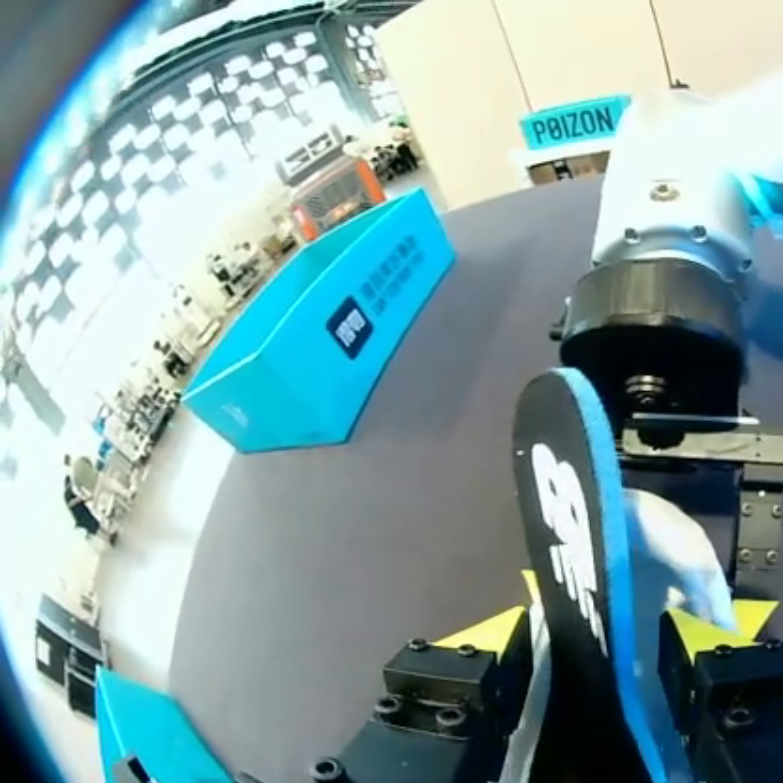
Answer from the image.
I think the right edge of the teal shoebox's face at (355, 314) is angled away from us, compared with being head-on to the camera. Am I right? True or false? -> True
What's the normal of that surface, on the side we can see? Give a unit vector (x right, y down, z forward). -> (0.72, -0.10, -0.68)
